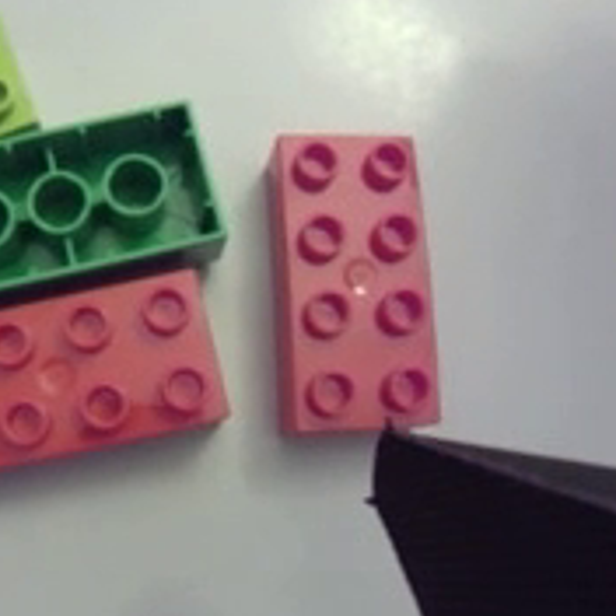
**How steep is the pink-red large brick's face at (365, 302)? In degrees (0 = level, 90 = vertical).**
2 deg

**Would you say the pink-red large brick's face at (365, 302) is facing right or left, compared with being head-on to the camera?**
right

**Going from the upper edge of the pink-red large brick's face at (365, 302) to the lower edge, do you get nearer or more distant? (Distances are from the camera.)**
nearer

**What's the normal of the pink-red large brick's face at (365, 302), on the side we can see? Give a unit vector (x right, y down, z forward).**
[0.21, -0.18, -0.96]

